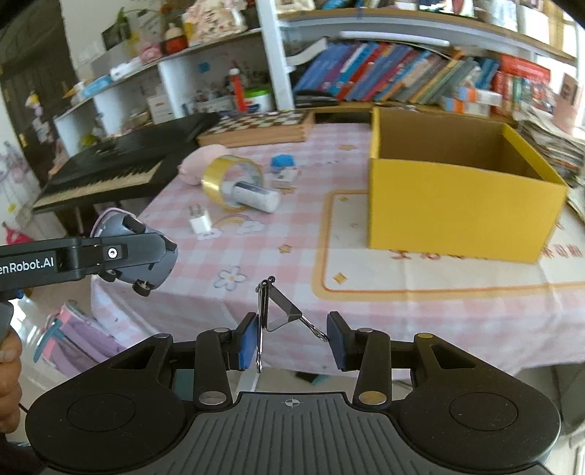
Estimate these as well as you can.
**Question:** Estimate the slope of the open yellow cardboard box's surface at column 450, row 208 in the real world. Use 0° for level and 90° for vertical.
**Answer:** 89 deg.

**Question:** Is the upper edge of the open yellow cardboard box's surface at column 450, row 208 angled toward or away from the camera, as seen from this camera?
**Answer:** Toward the camera.

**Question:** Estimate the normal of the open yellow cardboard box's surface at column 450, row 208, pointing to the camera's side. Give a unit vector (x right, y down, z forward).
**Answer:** (-0.26, 0.66, -0.70)

